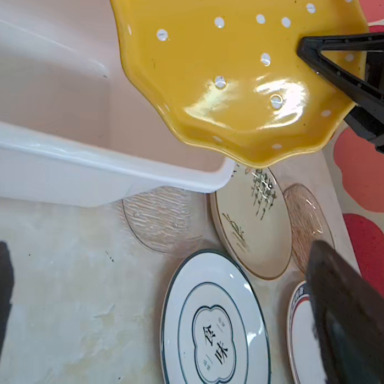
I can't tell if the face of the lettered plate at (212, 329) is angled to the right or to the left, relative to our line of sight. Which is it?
right
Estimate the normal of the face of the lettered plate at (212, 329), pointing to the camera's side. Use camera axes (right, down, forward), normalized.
(0.70, -0.25, -0.67)
